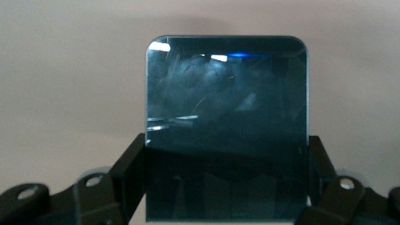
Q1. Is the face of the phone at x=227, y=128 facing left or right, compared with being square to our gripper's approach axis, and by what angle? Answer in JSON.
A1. {"direction": "none", "degrees": 0}

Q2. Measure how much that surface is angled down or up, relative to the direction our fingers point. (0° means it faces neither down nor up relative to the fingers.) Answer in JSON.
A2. {"direction": "up", "degrees": 9}

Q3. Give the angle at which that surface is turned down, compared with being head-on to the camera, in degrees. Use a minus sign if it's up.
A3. 15

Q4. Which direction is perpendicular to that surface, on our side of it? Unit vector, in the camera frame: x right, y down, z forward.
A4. [-0.15, 0.21, -0.97]

